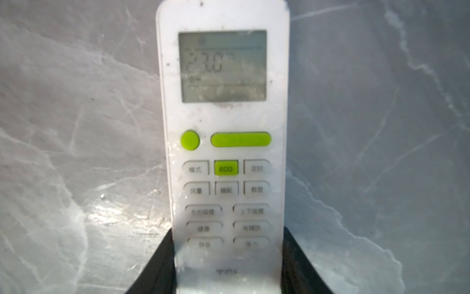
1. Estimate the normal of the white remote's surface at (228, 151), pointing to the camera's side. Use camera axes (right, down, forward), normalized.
x=0.04, y=0.16, z=-0.99
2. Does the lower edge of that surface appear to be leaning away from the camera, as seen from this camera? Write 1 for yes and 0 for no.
1
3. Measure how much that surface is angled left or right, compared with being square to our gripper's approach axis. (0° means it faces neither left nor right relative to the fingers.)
0 degrees
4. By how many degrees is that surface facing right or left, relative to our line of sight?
0 degrees
